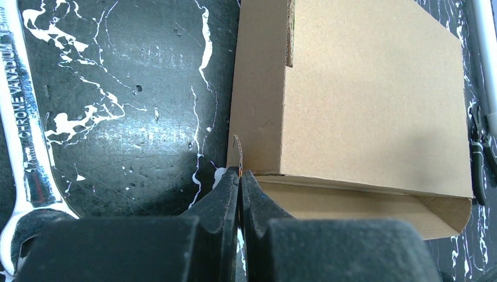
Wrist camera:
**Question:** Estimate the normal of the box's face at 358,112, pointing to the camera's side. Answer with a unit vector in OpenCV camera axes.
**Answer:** x=0.52, y=-0.10, z=-0.85

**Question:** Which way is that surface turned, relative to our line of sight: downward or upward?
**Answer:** Up

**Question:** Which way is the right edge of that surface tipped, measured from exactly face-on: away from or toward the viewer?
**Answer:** Away

